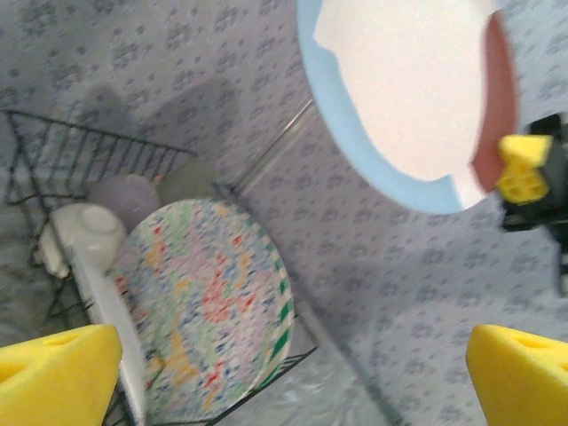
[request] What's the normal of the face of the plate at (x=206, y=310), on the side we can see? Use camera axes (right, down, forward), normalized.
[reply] [-0.39, -0.20, -0.90]
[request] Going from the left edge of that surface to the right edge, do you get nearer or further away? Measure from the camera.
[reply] Nearer
